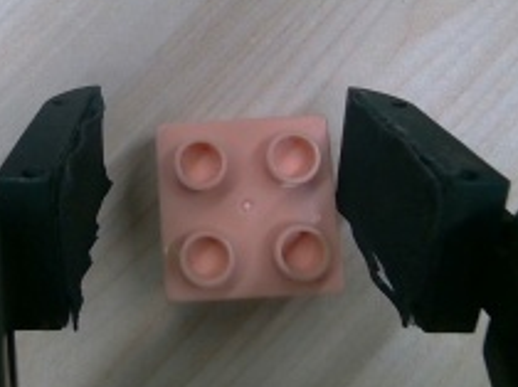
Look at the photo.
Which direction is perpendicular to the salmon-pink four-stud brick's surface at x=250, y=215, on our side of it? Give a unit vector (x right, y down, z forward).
x=0.13, y=-0.07, z=-0.99

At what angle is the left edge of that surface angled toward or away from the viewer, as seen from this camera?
toward by 6 degrees

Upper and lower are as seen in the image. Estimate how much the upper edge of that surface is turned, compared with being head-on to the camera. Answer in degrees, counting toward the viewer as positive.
-2

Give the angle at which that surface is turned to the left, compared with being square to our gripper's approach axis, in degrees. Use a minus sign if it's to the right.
1

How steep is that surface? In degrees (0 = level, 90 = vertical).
4 degrees

